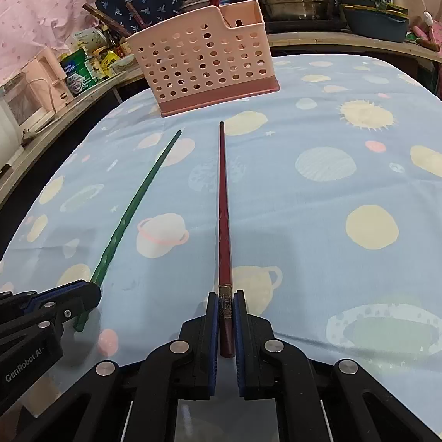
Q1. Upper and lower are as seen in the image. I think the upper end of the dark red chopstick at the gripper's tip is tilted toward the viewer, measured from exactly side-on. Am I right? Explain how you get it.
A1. Ends: upper x=221, y=121; lower x=226, y=357
Axis, lower to upper (right, down, forward): [-0.01, -0.74, 0.67]
Result: no

